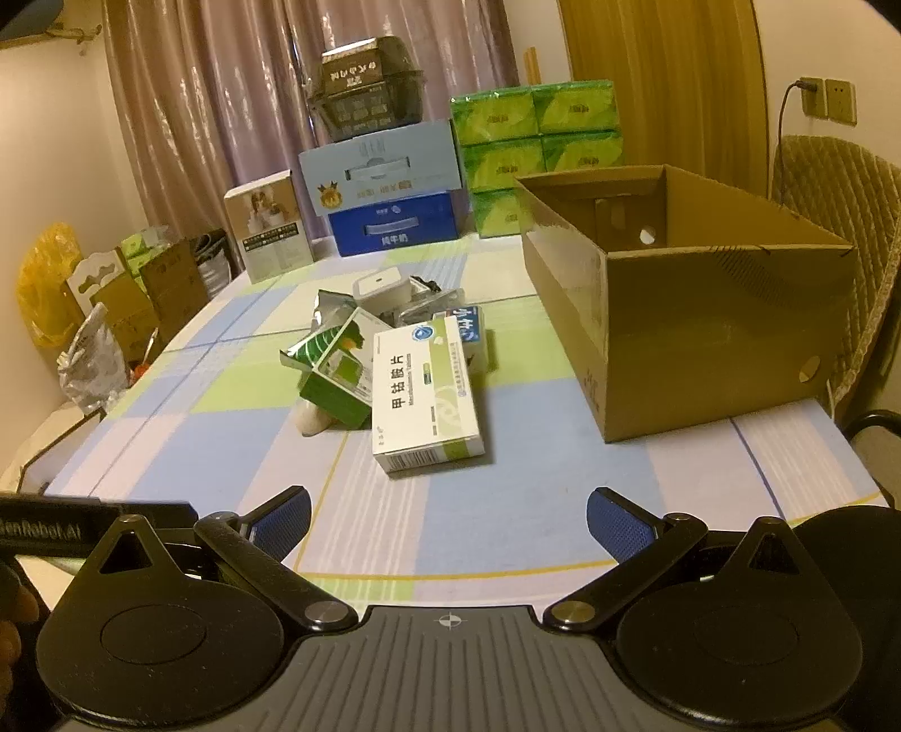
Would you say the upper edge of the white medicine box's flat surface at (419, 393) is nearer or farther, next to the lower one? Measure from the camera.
farther
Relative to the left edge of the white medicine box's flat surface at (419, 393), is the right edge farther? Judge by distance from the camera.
no
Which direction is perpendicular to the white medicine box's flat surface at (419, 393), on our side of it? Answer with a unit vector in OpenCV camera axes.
(-0.20, -0.66, -0.72)
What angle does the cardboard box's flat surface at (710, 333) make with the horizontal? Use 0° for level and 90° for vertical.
89°
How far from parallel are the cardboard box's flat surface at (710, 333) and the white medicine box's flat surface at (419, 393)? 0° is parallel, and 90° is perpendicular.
75°
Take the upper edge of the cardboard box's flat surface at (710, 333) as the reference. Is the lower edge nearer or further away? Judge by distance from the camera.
further away
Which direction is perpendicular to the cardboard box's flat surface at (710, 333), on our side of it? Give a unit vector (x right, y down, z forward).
(0.00, 0.53, -0.85)
